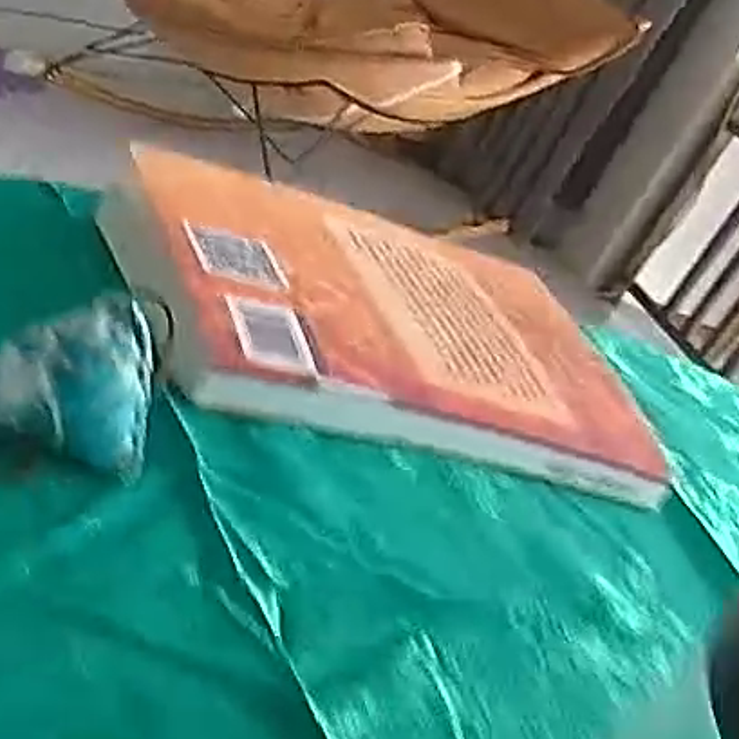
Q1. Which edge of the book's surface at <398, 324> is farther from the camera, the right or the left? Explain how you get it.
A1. Normal (right, down, forward): x=0.48, y=-0.75, z=-0.46
Result: right

